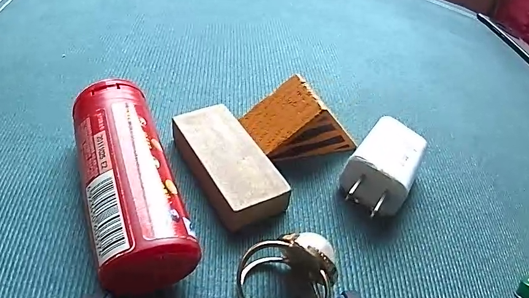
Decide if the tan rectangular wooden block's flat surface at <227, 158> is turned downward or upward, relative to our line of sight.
up
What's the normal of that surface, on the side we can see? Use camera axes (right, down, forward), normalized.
x=0.17, y=-0.72, z=-0.67
